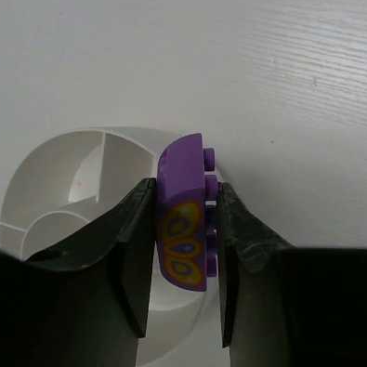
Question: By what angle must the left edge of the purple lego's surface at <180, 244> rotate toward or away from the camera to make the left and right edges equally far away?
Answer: Turn it toward the camera by 4 degrees

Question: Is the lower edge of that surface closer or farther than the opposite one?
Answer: Farther

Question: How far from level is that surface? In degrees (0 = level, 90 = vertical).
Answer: 28 degrees

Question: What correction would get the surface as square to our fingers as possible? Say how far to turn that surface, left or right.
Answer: 0 degrees

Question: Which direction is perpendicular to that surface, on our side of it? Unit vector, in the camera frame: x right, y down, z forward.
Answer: (-0.05, 0.53, -0.85)

